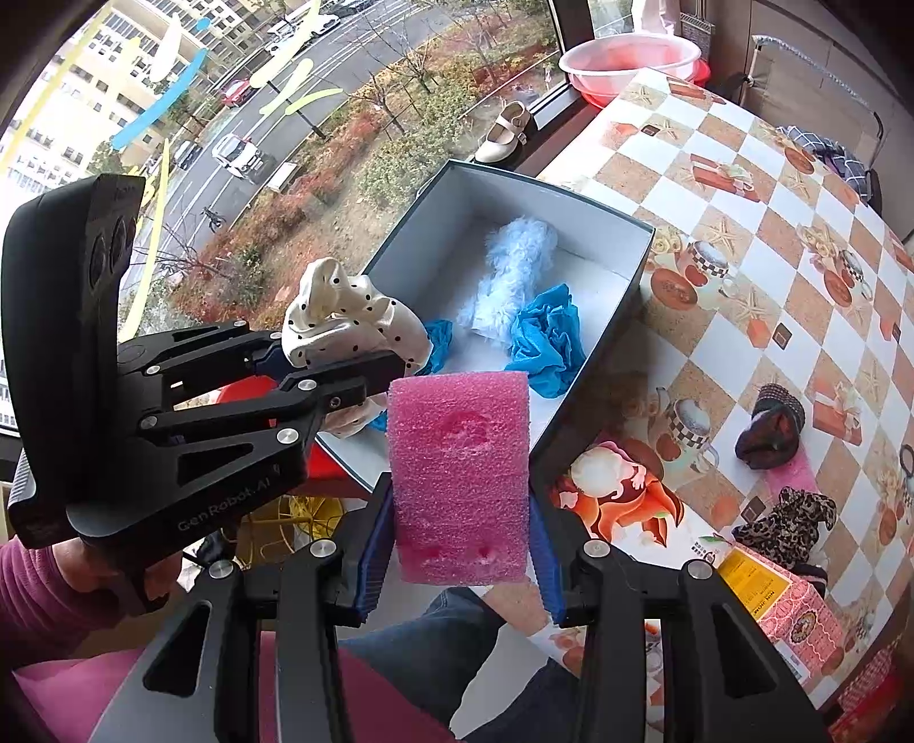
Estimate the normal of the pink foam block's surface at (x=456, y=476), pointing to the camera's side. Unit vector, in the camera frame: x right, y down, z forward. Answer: (-0.14, -0.12, -0.98)
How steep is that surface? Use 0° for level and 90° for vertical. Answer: 13°
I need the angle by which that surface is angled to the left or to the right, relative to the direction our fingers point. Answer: 8° left
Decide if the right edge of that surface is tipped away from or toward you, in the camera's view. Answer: toward
